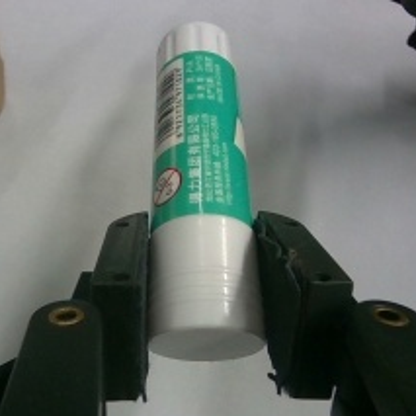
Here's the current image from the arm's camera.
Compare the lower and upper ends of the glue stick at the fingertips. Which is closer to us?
lower
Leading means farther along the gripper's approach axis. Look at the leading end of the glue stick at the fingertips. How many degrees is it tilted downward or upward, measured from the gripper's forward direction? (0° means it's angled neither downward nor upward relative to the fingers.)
up by 42°
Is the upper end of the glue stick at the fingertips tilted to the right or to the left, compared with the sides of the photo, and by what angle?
left by 2°
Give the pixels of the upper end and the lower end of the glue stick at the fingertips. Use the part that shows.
(193, 23) and (205, 360)
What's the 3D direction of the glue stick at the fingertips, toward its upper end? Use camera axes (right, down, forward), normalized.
(-0.04, -0.83, 0.55)
